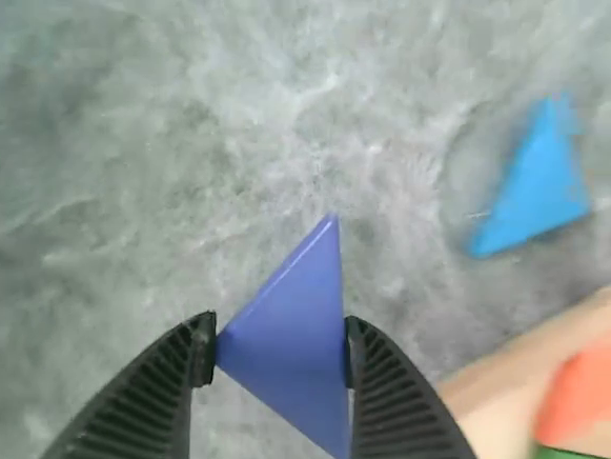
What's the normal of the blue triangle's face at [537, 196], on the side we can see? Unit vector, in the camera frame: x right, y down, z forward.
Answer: (0.06, 0.15, -0.99)
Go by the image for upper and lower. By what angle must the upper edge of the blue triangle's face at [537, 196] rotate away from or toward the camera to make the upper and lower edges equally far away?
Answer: turn it away from the camera by 6 degrees
